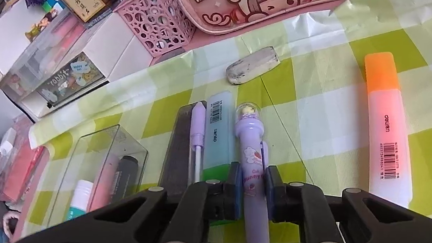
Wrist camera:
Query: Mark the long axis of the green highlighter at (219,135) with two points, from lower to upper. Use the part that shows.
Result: (218,181) and (220,90)
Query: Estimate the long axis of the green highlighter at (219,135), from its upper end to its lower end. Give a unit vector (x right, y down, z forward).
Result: (-0.02, 0.73, -0.68)
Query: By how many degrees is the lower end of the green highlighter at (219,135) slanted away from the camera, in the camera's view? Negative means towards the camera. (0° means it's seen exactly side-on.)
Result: -41
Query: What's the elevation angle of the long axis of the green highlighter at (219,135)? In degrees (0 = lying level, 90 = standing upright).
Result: 1°.
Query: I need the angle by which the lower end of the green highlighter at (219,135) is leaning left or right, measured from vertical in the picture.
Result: Left by 1°.
